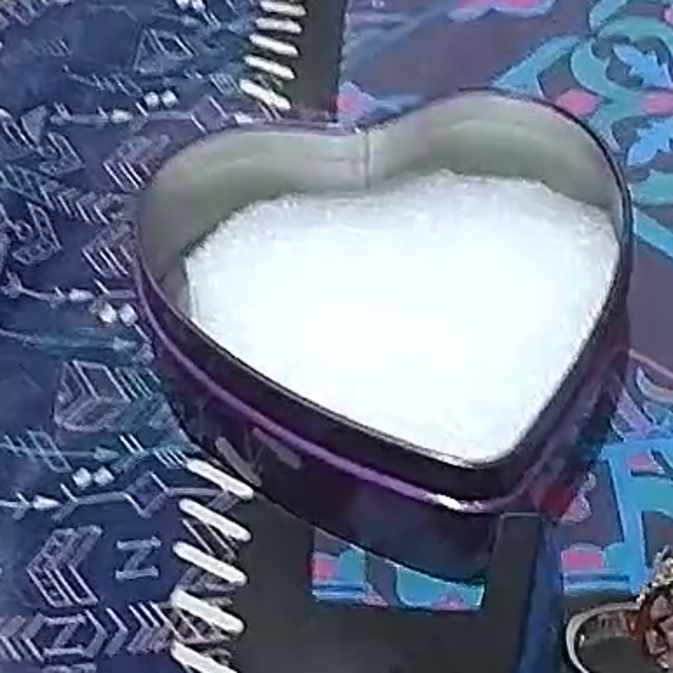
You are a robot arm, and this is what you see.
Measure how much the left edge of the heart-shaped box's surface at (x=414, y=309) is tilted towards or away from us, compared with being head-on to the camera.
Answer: 7° away from us
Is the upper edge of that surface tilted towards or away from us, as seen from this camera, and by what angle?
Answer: 49° away from us
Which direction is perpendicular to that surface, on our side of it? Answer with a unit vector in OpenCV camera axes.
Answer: x=-0.13, y=-0.74, z=-0.66
